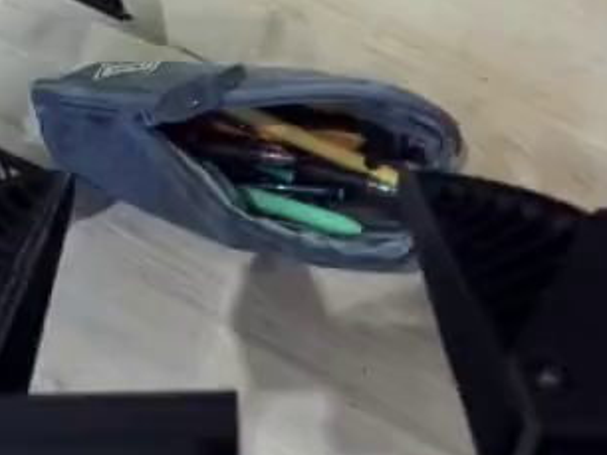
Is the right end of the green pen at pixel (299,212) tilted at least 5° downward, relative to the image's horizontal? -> yes
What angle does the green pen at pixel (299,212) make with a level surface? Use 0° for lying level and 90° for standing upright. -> 5°
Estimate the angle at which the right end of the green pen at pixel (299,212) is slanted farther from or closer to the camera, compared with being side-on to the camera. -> 12° closer
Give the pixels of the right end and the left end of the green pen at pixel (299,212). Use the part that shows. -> (361,232) and (239,194)
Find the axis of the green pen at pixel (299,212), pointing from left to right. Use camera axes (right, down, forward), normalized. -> x=0.94, y=0.29, z=-0.19
